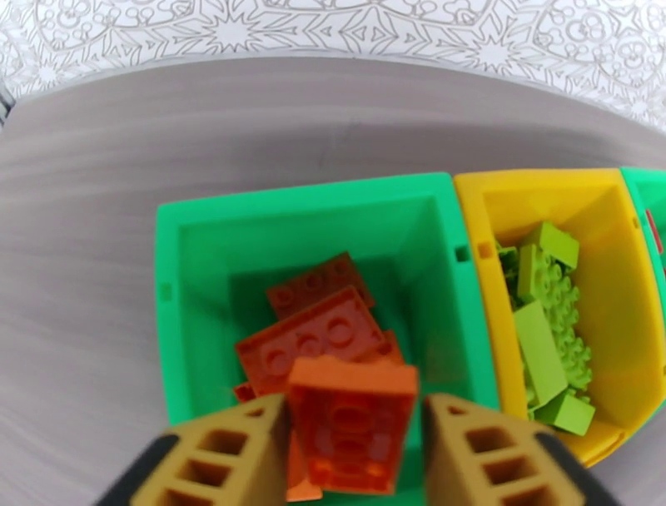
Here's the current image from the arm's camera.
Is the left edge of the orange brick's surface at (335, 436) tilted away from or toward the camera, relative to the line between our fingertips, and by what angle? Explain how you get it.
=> Normal (right, down, forward): [-0.11, 0.37, -0.92]
Line between the fingertips: [1.00, 0.00, -0.03]
Result: 4° away.
